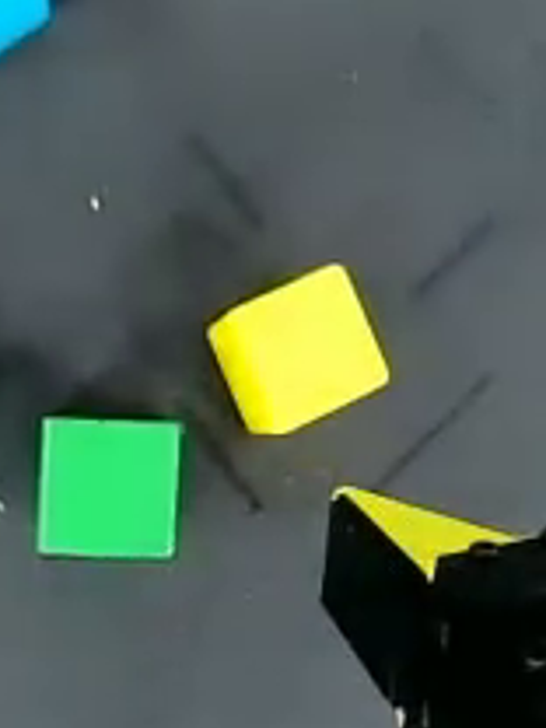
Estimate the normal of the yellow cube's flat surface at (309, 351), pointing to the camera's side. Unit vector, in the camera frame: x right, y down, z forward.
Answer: x=0.19, y=-0.05, z=-0.98
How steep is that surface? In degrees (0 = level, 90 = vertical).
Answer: 2°.
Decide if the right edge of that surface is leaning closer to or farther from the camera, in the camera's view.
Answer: Farther.
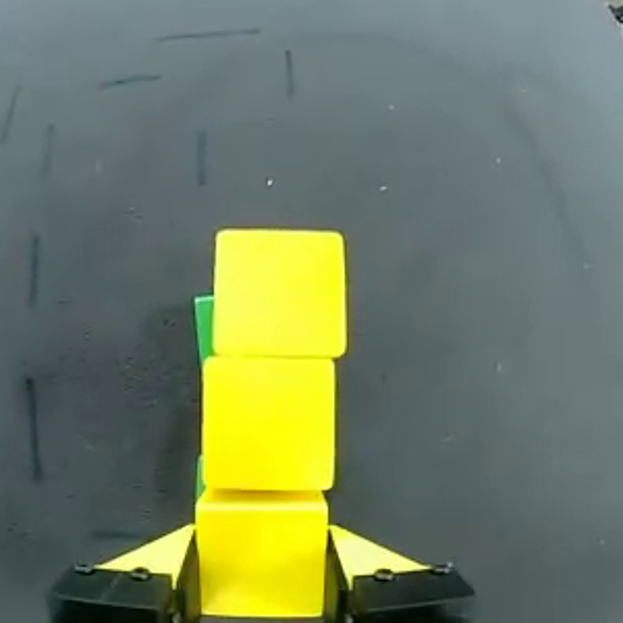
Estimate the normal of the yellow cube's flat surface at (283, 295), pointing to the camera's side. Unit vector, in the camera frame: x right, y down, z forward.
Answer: x=0.13, y=-0.25, z=-0.96
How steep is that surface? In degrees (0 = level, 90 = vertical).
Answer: 4°.
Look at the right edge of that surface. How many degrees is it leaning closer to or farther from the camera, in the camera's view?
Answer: Farther by 4°.
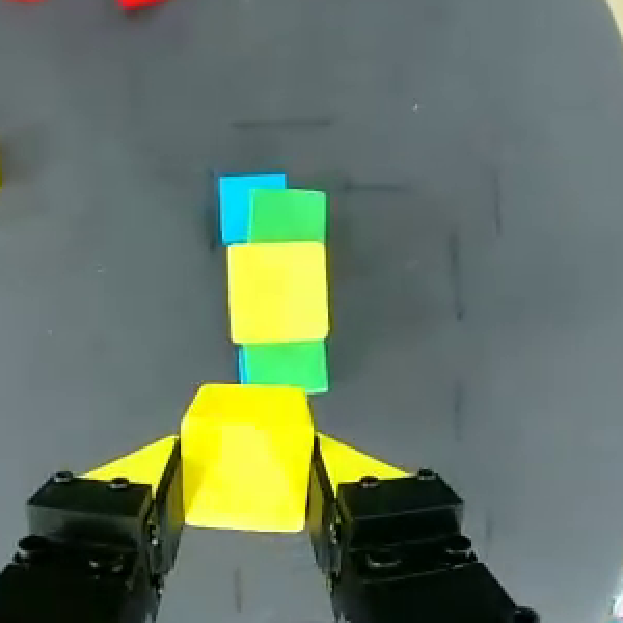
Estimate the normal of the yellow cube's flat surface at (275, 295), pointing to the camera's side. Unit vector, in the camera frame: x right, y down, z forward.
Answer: x=0.14, y=0.05, z=-0.99
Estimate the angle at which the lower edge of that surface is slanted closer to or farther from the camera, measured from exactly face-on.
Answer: Farther by 1°.
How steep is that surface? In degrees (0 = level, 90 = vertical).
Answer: 1°.
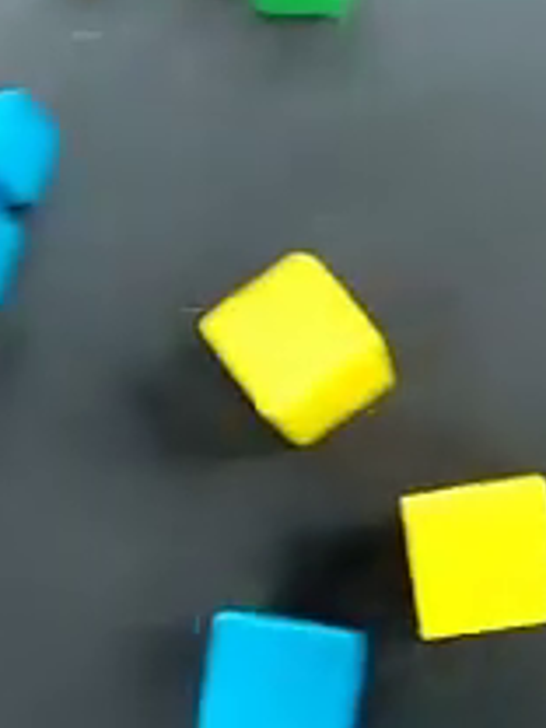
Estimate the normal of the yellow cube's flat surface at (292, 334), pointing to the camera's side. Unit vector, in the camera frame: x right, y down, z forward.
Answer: x=-0.24, y=-0.35, z=-0.91
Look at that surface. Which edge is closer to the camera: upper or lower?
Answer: Lower.
